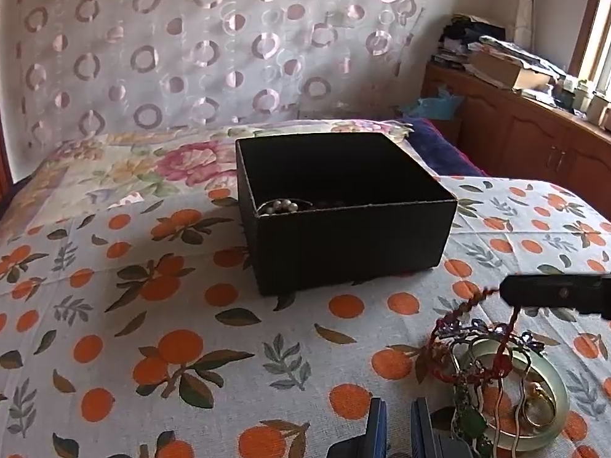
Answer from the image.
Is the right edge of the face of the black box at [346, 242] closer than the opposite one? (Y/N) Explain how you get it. Normal (right, down, forward): [0.25, 0.55, -0.80]
Result: N
